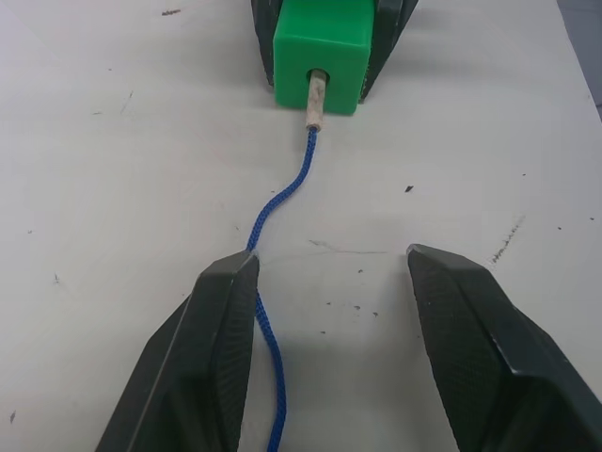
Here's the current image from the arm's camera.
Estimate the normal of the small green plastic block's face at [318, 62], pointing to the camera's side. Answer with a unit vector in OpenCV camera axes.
(-0.12, 0.87, -0.47)
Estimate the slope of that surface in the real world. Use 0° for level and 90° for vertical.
88°
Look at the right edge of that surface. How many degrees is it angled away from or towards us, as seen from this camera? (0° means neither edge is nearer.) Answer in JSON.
{"direction": "towards", "degrees": 6}
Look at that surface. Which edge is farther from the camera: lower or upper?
lower
